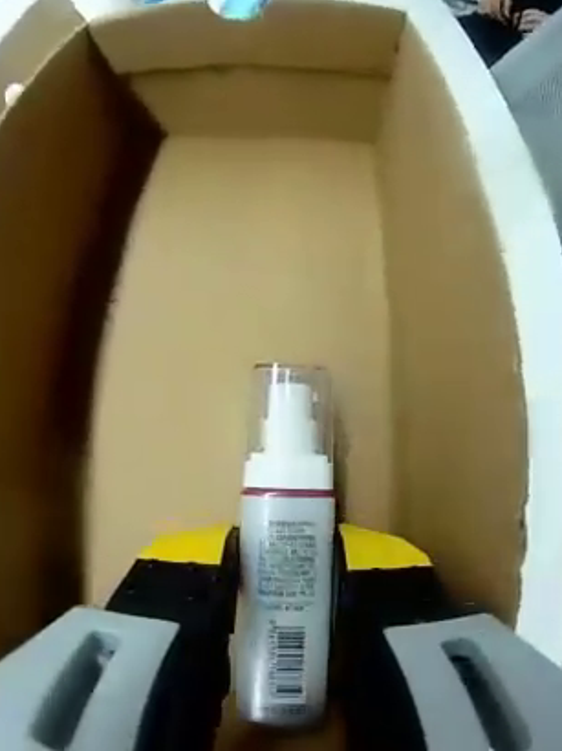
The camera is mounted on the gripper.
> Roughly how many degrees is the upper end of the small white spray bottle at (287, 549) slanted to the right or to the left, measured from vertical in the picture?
Right by 3 degrees.
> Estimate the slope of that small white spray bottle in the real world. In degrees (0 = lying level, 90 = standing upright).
14 degrees.
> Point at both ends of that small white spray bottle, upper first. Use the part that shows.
(295, 366) and (278, 726)
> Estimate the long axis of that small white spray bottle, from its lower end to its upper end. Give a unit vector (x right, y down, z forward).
(0.05, -0.88, 0.47)
